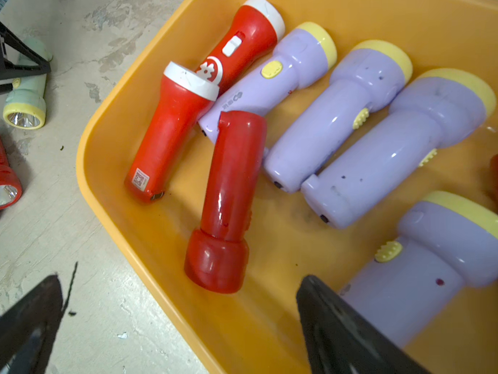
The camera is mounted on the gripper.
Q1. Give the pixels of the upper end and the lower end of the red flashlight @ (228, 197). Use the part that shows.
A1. (245, 111) and (209, 290)

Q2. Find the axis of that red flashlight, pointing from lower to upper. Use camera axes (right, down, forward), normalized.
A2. (0.21, -0.98, -0.02)

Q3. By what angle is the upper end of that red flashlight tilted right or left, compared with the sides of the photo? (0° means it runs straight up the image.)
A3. right by 11 deg

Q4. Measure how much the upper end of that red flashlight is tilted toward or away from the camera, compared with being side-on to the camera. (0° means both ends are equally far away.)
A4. toward the camera by 5 deg

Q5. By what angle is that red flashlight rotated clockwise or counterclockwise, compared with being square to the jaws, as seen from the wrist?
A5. clockwise by 14 deg

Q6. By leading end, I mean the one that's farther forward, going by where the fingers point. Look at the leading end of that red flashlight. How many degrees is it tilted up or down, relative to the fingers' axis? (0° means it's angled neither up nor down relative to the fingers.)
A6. up by 61 deg

